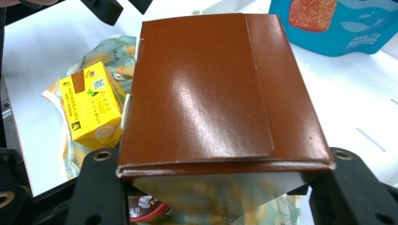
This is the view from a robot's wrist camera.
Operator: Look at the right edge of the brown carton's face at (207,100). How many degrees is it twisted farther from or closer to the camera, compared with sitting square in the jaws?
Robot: Closer by 4°
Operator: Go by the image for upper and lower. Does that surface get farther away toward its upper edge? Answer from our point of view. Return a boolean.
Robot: True
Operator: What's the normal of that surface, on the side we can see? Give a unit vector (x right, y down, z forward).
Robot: x=-0.06, y=-0.51, z=-0.86
